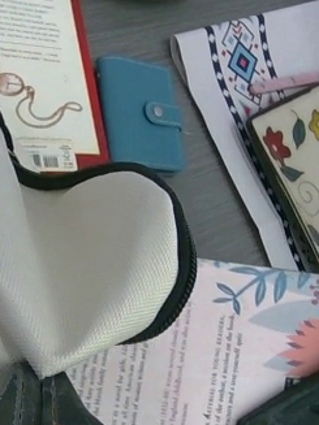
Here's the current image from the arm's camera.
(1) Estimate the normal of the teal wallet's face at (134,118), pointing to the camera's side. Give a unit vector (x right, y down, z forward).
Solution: [0.53, -0.33, -0.78]
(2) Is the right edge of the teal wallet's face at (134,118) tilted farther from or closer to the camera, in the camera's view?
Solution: Farther.
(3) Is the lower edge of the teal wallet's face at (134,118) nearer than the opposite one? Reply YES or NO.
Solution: YES
